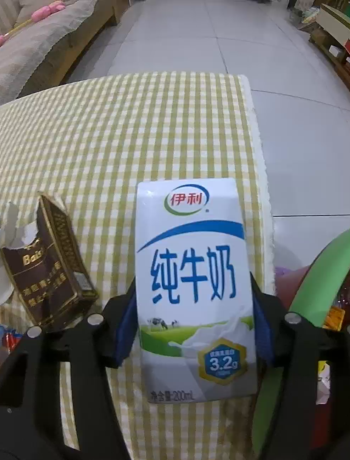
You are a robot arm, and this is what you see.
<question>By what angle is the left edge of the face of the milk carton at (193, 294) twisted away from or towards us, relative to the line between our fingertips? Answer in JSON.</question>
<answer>{"direction": "towards", "degrees": 1}</answer>
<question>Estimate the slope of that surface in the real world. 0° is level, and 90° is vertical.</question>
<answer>2°</answer>
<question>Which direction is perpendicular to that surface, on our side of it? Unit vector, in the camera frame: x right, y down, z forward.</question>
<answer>[-0.06, -0.30, -0.95]</answer>
